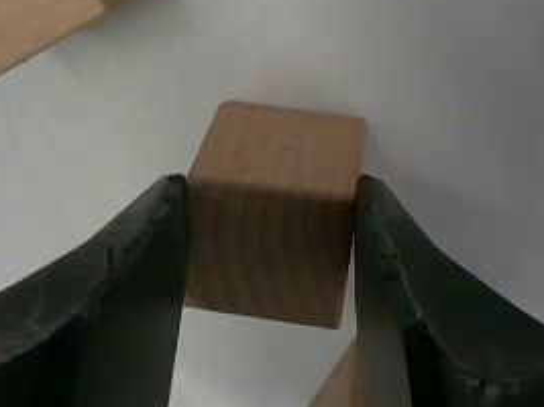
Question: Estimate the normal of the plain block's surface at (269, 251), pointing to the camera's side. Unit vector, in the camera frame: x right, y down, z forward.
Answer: [-0.14, 0.52, -0.84]

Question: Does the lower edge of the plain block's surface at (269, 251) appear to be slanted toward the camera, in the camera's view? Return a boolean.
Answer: false

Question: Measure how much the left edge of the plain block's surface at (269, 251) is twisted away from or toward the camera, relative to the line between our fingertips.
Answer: 6 degrees away

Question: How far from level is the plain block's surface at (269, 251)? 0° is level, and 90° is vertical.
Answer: 3 degrees

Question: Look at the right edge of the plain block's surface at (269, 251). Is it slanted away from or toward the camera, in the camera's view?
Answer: toward

